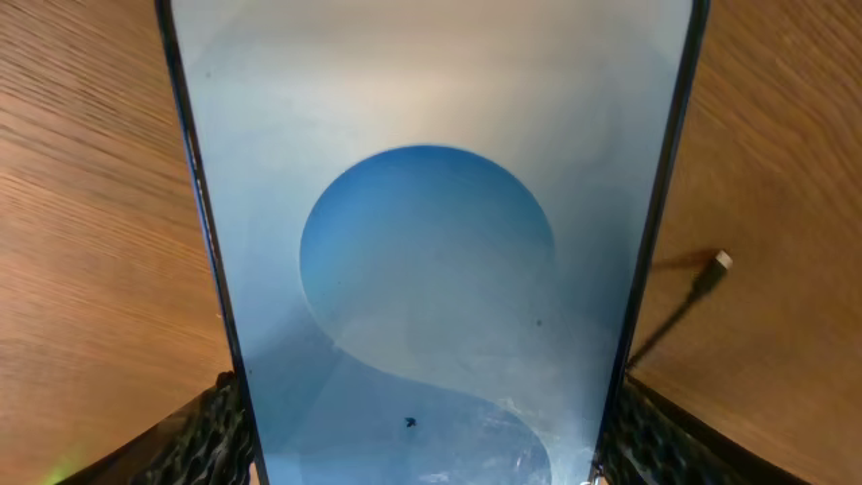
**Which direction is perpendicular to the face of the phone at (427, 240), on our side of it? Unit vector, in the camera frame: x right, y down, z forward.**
(-0.02, 0.37, -0.93)

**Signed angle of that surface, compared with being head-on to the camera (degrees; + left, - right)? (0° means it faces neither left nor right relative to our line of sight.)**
2

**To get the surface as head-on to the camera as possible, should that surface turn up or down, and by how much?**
turn it up by 21°

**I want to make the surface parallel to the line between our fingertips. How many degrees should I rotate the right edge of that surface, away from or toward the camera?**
turn it away from the camera by 1°

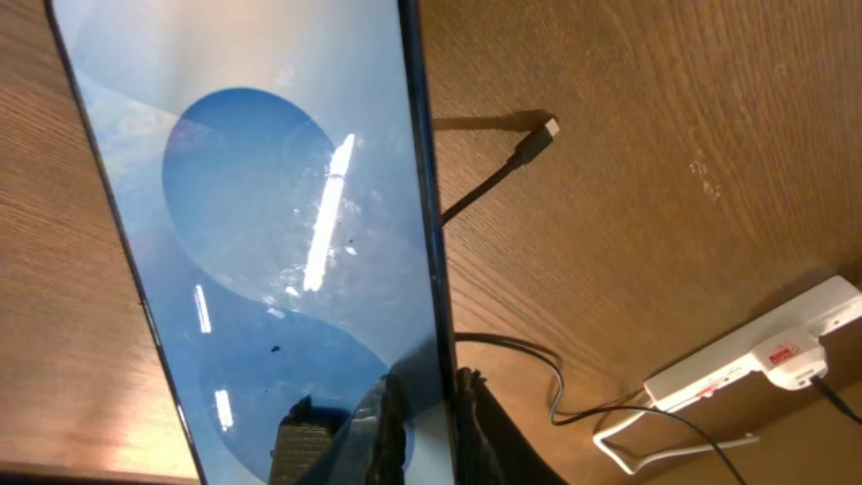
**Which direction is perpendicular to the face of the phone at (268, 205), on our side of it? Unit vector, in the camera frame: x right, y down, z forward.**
(-0.16, 0.36, -0.92)

